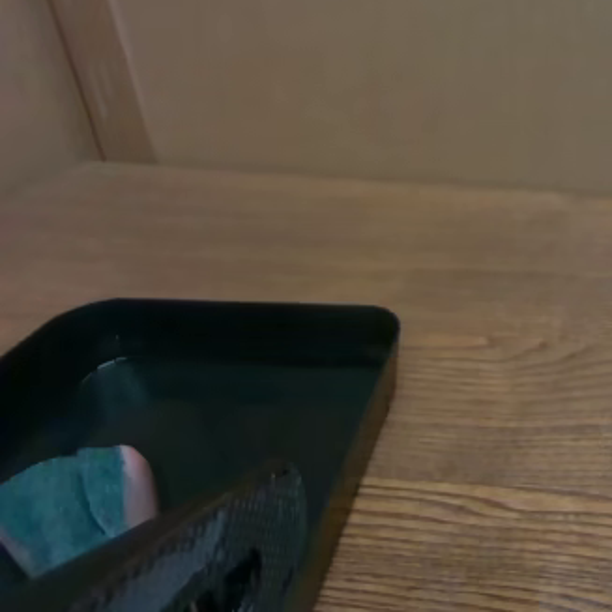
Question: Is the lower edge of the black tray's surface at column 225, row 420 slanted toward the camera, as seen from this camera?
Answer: yes

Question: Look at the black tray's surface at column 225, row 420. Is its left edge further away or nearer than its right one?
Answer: further away

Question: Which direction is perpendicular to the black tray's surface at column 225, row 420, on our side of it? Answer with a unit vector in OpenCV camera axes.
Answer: [-0.19, -0.83, -0.53]

